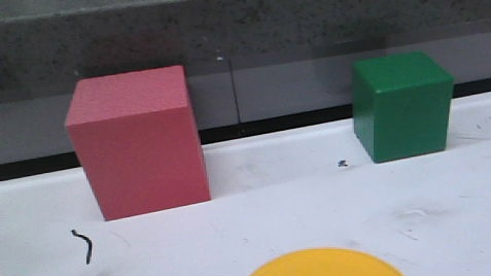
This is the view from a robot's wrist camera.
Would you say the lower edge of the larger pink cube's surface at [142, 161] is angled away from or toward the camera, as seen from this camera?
Away from the camera
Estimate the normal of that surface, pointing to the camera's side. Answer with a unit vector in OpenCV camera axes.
(0.12, 0.47, -0.88)
